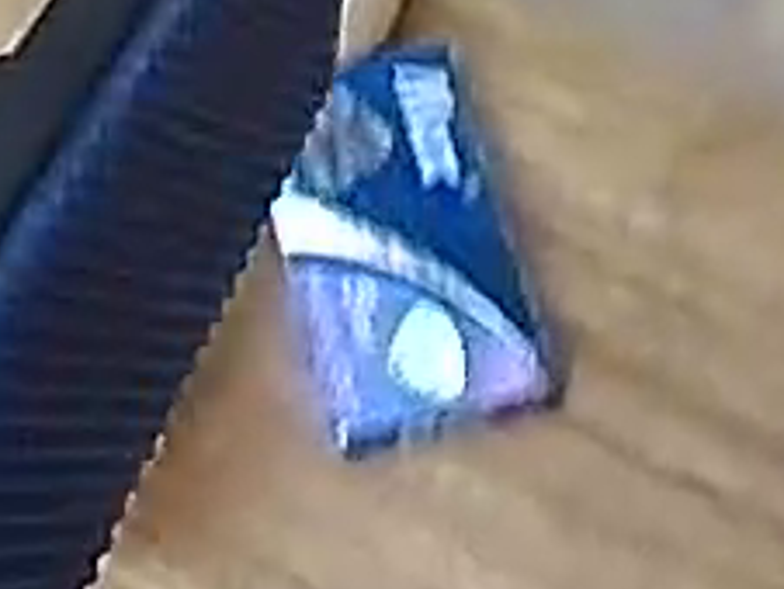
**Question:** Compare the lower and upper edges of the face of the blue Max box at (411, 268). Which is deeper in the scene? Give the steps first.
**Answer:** Normal (right, down, forward): x=-0.11, y=-0.37, z=-0.92
Result: Upper.

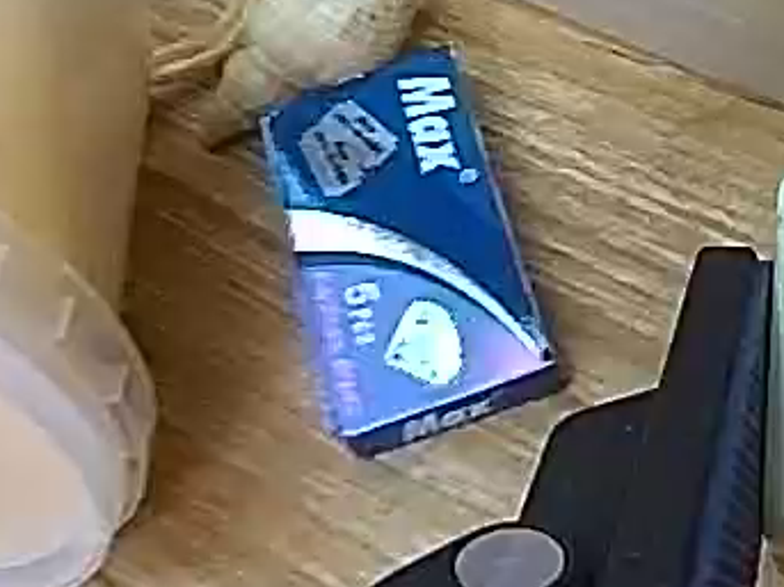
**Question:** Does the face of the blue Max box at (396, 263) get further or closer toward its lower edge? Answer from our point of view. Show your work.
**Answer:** Normal (right, down, forward): x=-0.31, y=-0.43, z=-0.85
Result: Closer.

